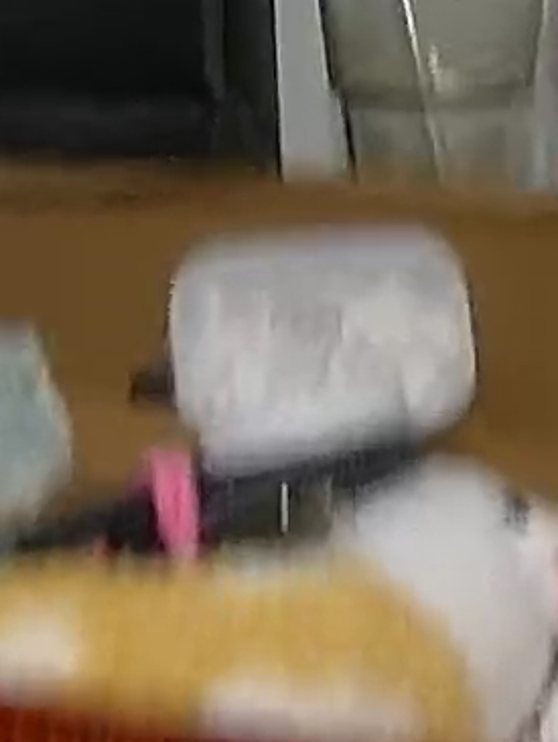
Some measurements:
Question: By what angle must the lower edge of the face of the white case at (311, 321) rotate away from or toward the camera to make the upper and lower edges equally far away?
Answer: Turn it 22° away from the camera.

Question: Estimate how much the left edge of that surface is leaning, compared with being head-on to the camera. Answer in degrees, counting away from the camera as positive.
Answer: 2

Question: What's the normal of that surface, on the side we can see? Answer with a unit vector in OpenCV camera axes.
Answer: x=-0.05, y=-0.34, z=-0.94

